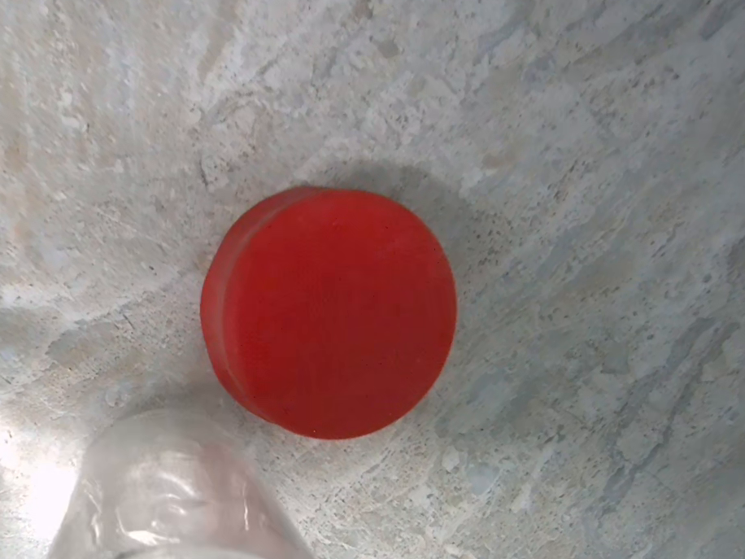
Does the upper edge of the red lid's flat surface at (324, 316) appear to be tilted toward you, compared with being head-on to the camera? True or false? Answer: True
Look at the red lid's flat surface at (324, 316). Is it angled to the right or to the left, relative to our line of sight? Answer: Right
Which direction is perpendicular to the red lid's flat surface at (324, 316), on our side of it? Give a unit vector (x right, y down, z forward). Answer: (0.35, 0.08, -0.93)
